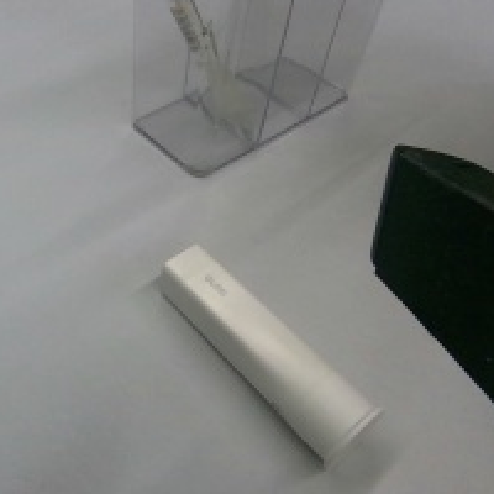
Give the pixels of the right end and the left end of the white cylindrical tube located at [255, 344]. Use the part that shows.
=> [356, 438] and [168, 264]
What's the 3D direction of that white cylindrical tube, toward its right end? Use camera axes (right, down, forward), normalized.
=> x=0.71, y=0.58, z=-0.39
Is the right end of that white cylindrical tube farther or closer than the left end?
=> closer
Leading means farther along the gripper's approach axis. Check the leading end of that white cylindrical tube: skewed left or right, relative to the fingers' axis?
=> left
